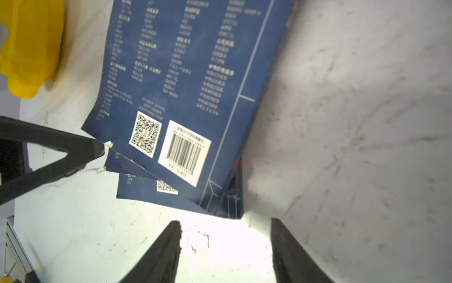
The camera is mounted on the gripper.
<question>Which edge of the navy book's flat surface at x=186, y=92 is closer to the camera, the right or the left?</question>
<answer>right</answer>
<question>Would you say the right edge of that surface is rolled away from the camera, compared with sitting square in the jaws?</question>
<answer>no</answer>
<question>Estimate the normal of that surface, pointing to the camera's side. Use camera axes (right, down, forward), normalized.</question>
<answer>(-0.38, 0.05, -0.92)</answer>
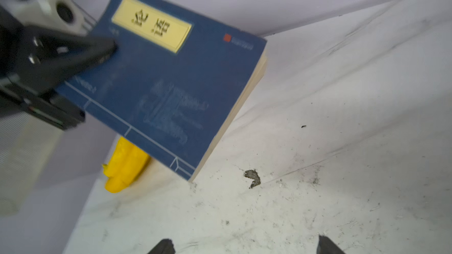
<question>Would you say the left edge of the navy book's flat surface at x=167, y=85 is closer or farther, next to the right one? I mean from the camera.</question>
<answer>farther</answer>
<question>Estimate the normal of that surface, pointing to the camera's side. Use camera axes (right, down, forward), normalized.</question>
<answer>(-0.16, -0.32, -0.93)</answer>
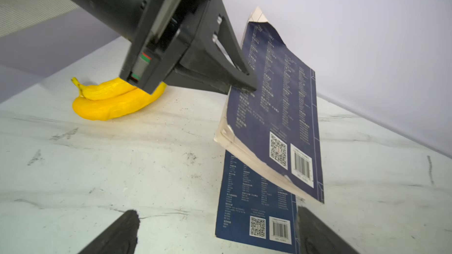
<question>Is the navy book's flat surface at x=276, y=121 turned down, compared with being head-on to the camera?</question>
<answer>no</answer>
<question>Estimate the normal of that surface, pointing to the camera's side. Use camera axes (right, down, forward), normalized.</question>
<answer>(0.59, -0.34, -0.73)</answer>
